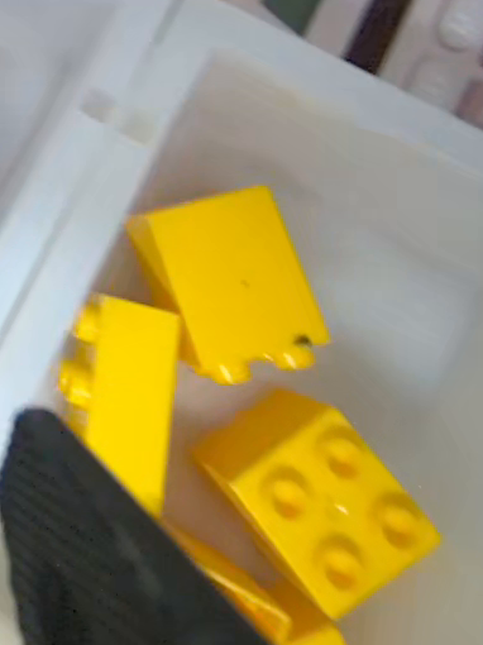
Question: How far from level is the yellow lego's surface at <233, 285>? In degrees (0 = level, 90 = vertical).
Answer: 1°

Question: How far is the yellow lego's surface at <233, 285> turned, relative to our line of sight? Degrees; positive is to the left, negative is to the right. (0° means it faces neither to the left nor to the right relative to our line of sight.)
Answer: -17

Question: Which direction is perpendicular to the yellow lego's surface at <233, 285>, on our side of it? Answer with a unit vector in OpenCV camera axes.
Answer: x=0.29, y=0.05, z=-0.95

